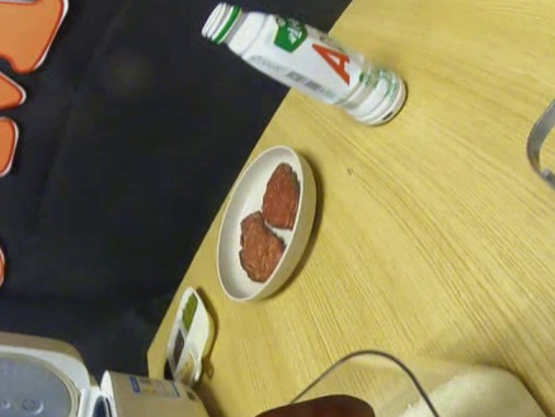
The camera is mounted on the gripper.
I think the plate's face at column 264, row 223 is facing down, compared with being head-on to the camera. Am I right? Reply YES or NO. NO
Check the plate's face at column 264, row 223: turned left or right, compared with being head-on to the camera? Left.
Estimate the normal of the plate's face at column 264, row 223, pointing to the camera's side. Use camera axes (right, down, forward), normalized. [-0.84, -0.27, -0.46]
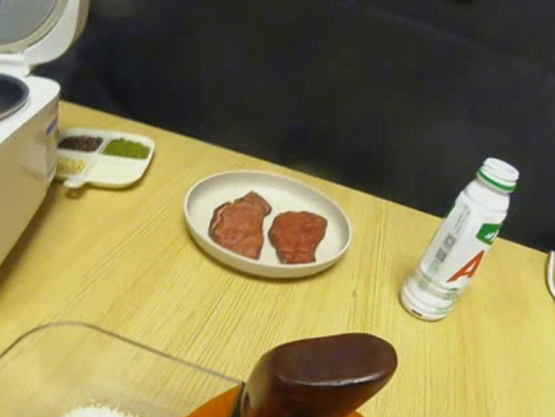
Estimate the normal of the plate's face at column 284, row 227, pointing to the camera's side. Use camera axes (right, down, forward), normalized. [0.21, -0.82, -0.53]
